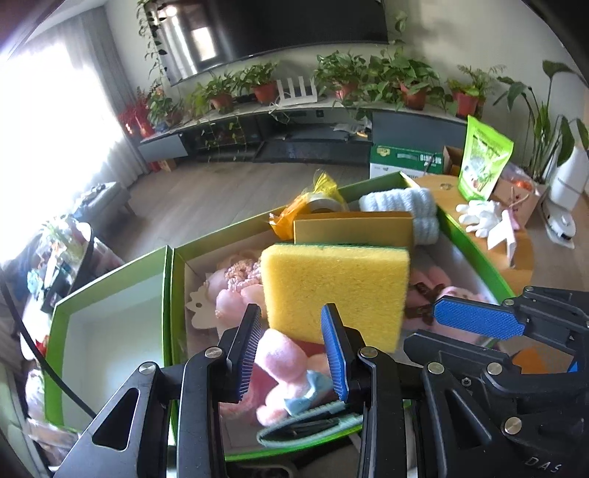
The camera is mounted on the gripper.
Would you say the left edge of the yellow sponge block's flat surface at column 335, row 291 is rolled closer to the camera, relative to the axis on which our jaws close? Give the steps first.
Normal (right, down, forward): (-0.38, 0.18, -0.91)
Line between the fingertips: (1.00, 0.01, 0.02)
Result: no

